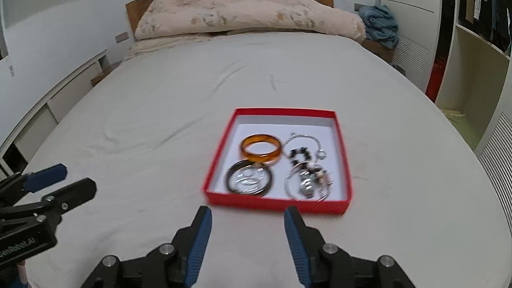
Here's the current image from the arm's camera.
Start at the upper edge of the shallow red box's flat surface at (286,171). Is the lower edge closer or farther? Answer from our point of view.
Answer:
closer
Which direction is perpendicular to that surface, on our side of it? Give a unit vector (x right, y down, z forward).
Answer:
x=-0.10, y=-0.73, z=-0.68
